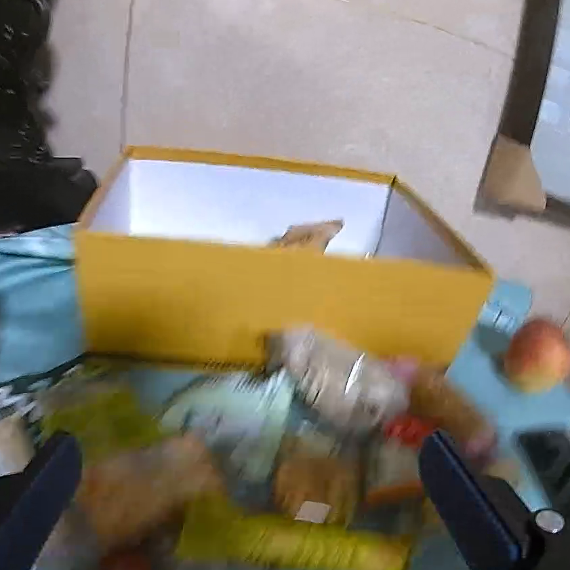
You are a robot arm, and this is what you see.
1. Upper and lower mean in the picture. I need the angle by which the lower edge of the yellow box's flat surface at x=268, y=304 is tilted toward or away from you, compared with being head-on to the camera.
Away by 37 degrees.
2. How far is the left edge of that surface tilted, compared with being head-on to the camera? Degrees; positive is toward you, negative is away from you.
7
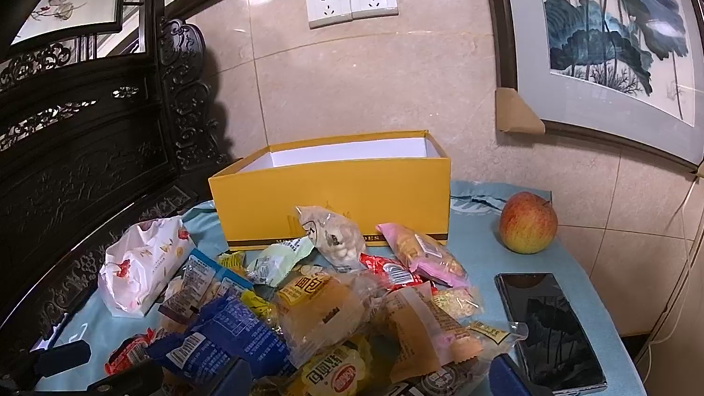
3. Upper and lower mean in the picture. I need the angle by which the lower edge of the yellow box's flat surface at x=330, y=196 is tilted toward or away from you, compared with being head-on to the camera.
Away by 23 degrees.
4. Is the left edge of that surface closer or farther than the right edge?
Farther.
